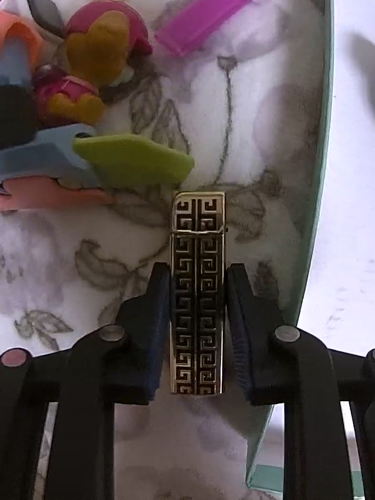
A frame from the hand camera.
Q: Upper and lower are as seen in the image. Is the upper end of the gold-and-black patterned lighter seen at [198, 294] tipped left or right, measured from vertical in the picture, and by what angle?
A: 0°
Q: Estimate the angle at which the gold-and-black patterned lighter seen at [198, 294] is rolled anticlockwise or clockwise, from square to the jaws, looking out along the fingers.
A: 0°
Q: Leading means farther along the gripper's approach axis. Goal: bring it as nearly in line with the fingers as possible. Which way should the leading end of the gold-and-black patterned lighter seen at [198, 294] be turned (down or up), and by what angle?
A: Turn it down by 66°
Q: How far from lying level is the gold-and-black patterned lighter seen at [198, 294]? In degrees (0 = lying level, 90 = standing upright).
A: 0°
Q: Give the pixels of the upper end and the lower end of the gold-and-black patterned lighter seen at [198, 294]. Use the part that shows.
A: [198, 192] and [198, 395]
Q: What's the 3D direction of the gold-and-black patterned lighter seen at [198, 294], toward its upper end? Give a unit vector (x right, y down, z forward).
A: (0.00, -1.00, -0.03)
